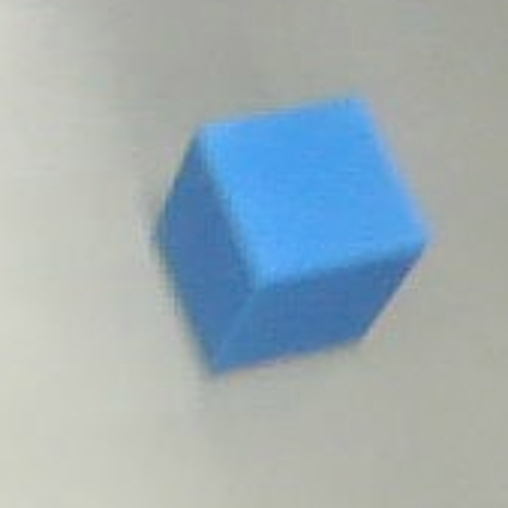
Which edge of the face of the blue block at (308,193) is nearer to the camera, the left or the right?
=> Left.
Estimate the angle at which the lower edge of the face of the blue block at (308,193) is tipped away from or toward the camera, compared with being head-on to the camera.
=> 41° toward.
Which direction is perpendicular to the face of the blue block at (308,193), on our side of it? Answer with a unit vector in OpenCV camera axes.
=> x=0.21, y=-0.61, z=-0.76
